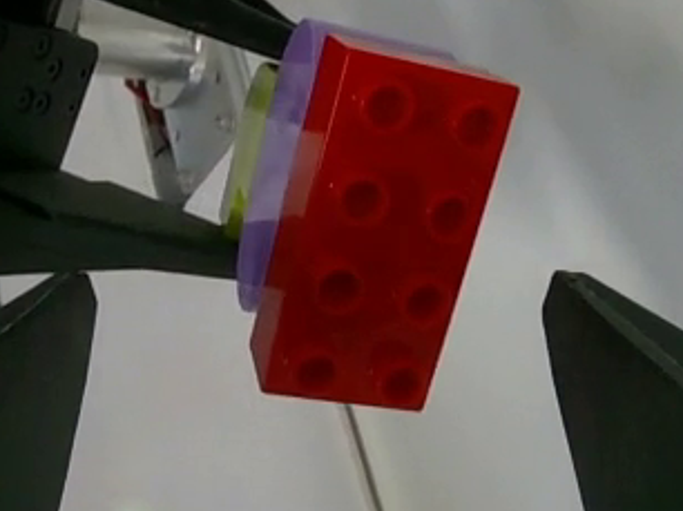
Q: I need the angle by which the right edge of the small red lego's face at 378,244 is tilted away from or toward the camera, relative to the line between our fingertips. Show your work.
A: Normal (right, down, forward): (0.10, 0.37, -0.92)
Line between the fingertips: (1.00, -0.01, 0.01)
Result: 5 degrees away.
